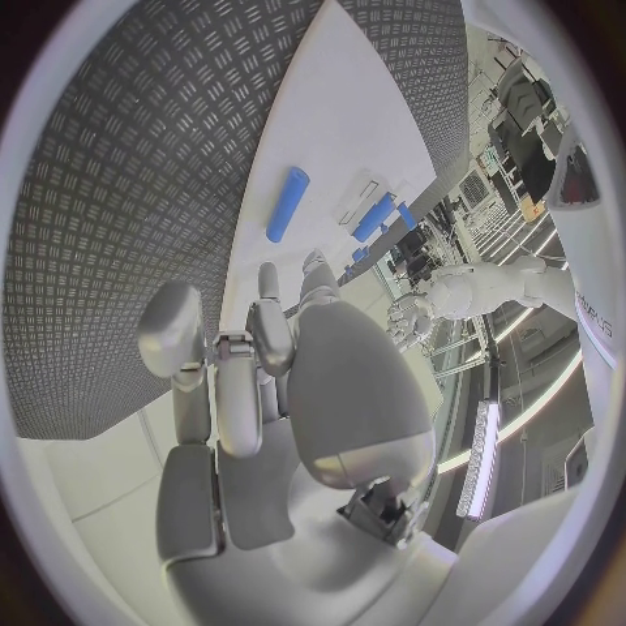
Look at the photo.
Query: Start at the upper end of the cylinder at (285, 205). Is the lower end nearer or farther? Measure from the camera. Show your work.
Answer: Ends: lower (270, 240); upper (302, 170)
Axis, upper to lower (right, down, forward): x=-0.50, y=0.33, z=0.80
Result: Farther.
